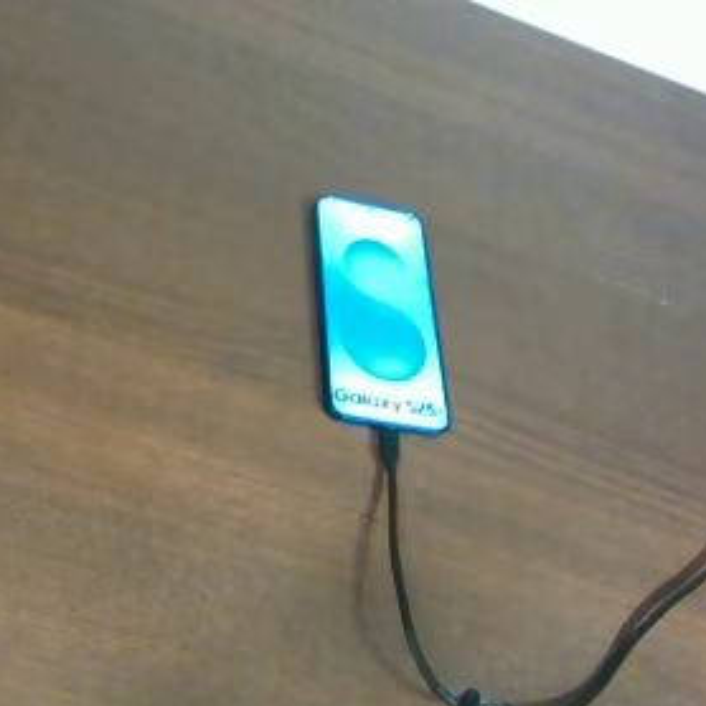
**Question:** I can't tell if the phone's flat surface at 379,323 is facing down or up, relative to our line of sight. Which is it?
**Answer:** Up

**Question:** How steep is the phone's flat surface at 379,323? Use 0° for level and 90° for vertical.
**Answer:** 1 degree

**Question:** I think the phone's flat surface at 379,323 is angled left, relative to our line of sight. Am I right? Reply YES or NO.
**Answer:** NO

